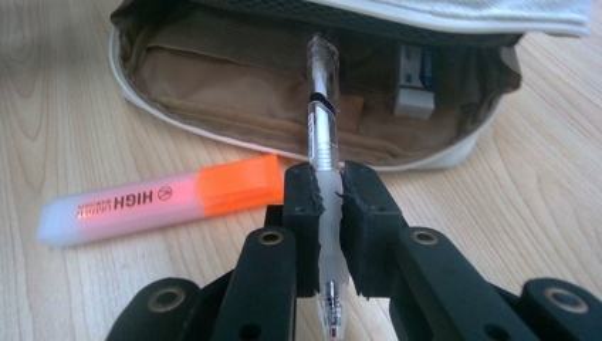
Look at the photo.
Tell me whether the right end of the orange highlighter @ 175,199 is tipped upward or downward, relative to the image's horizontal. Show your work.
Ends: right 281,175; left 36,231
Result: up
